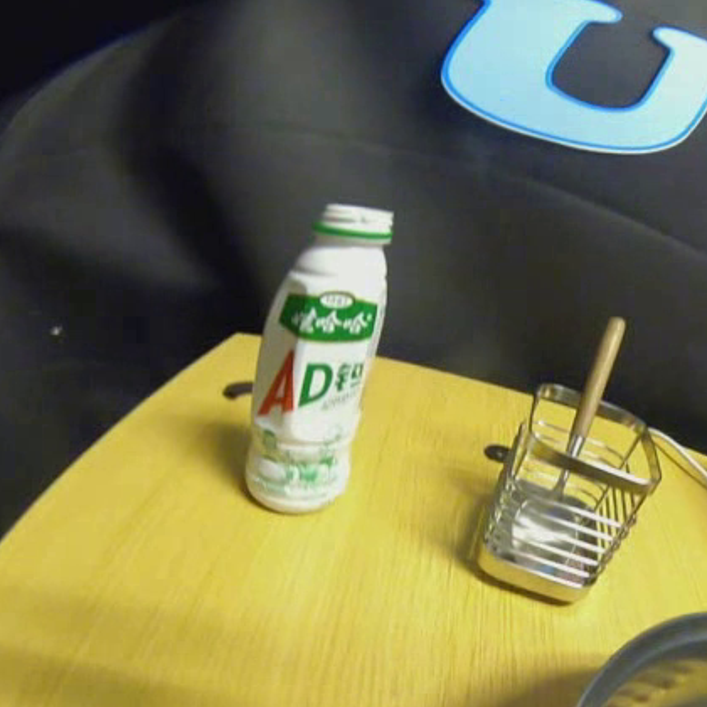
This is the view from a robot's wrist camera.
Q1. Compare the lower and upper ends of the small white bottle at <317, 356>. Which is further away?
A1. the lower end

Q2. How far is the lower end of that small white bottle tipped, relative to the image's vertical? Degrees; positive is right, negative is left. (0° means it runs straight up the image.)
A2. -11

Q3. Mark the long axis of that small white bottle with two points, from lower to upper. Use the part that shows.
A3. <297, 513> and <355, 205>

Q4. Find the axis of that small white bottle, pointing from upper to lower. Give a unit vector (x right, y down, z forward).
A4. [-0.15, 0.97, 0.21]

